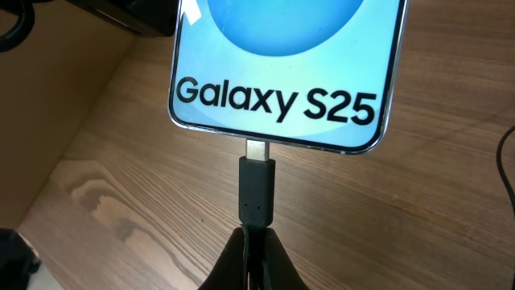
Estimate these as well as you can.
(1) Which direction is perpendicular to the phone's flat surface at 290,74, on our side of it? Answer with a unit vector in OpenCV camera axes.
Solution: [-0.30, 0.02, -0.95]
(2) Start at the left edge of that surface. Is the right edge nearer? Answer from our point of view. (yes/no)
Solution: Yes.
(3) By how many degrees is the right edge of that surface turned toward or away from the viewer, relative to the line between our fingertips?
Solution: 18 degrees toward.
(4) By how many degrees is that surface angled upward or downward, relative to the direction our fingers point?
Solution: 23 degrees up.
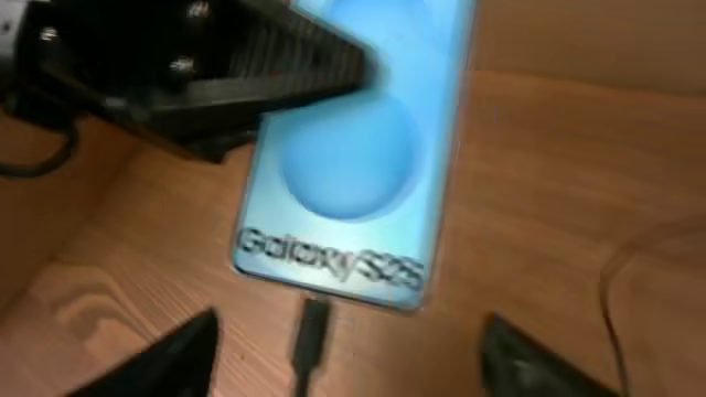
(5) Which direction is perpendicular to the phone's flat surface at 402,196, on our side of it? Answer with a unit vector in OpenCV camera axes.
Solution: [-0.15, -0.19, -0.97]
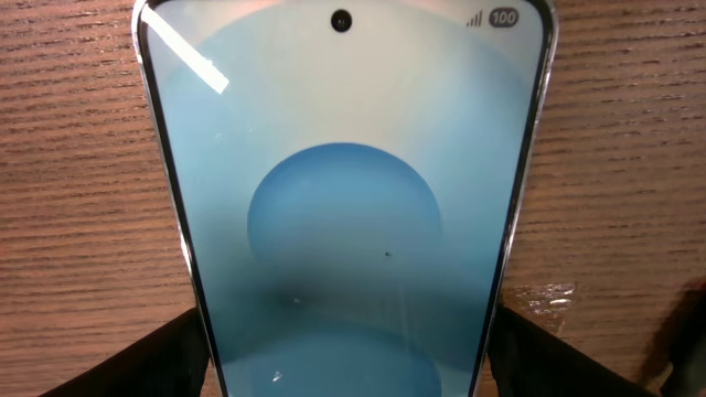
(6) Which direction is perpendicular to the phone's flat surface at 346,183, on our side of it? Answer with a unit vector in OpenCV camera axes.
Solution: [-0.01, 0.40, -0.92]
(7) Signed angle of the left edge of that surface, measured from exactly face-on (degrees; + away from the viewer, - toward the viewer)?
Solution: 2
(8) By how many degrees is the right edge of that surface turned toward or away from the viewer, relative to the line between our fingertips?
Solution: 1 degree toward.
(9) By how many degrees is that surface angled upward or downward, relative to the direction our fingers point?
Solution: 2 degrees up.
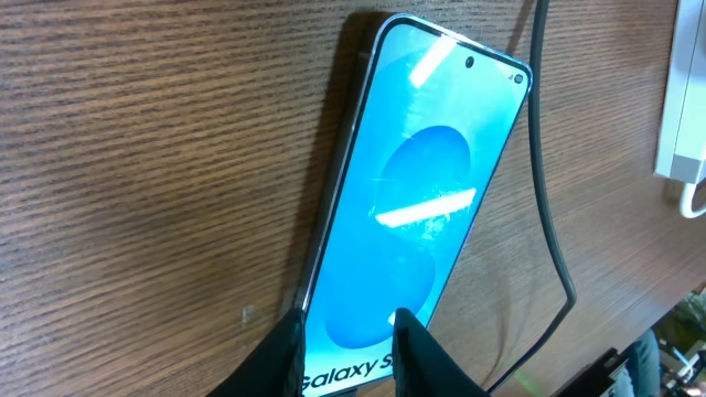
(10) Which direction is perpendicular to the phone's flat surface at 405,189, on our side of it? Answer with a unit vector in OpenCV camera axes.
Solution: [0.46, 0.44, -0.77]
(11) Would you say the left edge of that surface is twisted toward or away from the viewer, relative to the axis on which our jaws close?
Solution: Toward.
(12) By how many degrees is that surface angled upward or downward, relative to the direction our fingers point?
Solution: 3 degrees down.
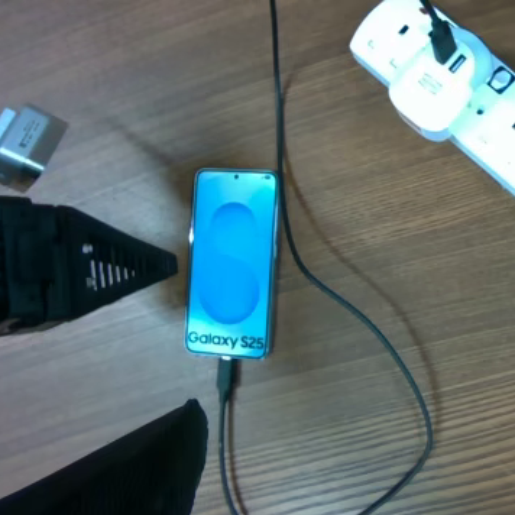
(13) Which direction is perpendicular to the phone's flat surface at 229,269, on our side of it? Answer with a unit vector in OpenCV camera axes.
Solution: [-0.46, -0.04, -0.89]
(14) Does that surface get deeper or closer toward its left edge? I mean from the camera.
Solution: Deeper.
